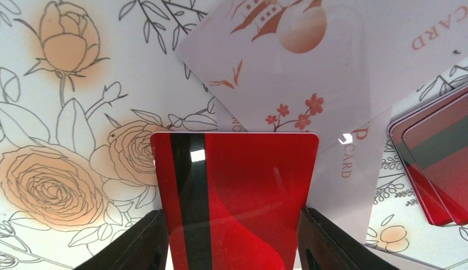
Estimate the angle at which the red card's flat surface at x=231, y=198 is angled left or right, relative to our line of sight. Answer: right by 1°
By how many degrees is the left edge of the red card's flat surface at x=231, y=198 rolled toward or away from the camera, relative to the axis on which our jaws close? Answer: toward by 2°
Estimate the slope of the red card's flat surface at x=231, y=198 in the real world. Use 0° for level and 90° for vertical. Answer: 1°
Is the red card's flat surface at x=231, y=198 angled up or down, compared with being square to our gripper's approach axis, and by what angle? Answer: down by 2°
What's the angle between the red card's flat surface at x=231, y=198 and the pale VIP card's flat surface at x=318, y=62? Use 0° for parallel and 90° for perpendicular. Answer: 1°
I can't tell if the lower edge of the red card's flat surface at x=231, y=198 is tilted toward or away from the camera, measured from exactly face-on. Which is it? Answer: away
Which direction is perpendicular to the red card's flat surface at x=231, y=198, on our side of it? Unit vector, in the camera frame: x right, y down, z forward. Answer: (0.02, 0.45, -0.89)
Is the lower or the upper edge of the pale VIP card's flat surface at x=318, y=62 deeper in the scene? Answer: lower
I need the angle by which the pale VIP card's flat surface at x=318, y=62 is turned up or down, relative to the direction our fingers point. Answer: down by 2°
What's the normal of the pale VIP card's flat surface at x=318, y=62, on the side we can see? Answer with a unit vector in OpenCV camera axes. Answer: (0.00, 0.45, -0.89)
